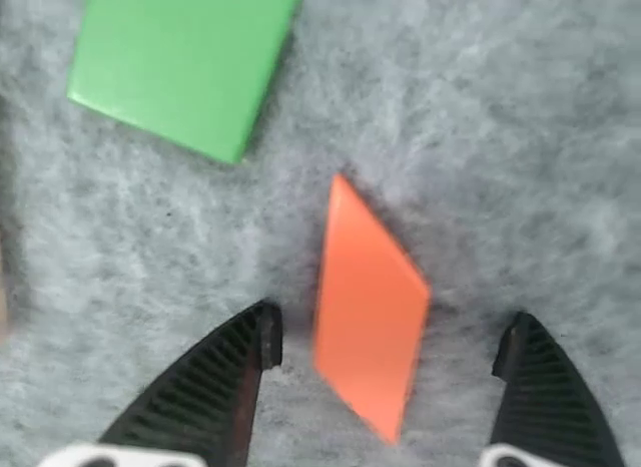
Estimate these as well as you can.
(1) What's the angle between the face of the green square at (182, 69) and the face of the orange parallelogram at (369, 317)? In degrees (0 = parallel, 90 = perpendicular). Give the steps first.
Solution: Normal (right, down, forward): x=0.02, y=0.36, z=-0.93
Other normal: x=-0.08, y=0.40, z=-0.91
Result: 6 degrees.
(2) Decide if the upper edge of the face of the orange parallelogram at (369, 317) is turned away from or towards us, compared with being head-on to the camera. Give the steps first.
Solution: Normal (right, down, forward): x=-0.08, y=0.40, z=-0.91
Result: Towards.
